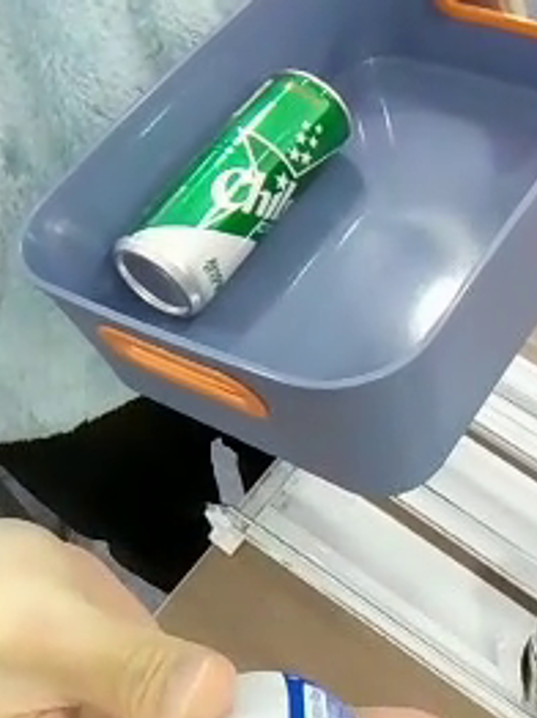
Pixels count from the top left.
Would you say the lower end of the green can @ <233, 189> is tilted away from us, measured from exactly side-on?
no
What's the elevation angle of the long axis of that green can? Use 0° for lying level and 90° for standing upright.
0 deg
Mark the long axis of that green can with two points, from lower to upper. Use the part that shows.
<142, 298> and <328, 84>
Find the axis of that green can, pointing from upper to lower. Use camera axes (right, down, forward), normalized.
(-0.56, 0.75, -0.36)
